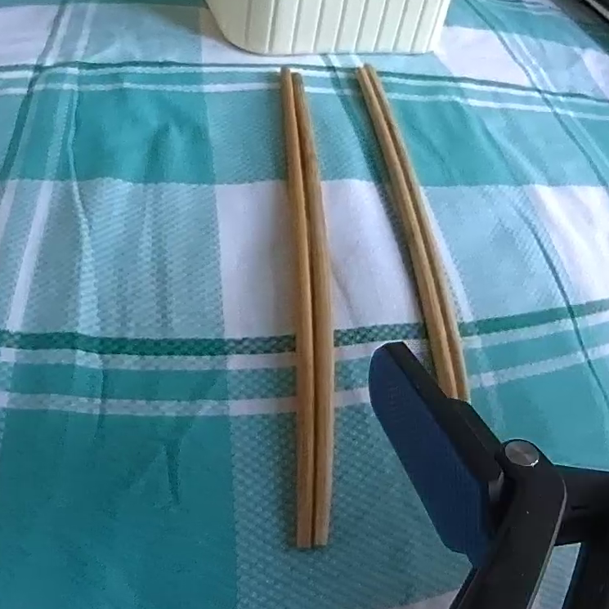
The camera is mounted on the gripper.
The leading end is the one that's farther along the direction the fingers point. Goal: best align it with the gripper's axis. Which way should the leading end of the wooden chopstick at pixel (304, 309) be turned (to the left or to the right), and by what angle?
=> Turn it 8 degrees left.
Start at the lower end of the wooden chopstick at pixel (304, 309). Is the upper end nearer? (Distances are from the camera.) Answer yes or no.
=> No.
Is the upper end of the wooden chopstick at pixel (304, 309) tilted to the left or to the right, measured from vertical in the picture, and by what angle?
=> 2 degrees left.
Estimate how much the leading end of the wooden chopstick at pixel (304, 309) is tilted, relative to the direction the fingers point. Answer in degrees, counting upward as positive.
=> 33
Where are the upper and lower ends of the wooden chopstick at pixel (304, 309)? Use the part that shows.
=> (285, 69) and (301, 548)
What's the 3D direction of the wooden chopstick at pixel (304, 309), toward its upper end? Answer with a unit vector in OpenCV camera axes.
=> (-0.04, -0.86, 0.51)
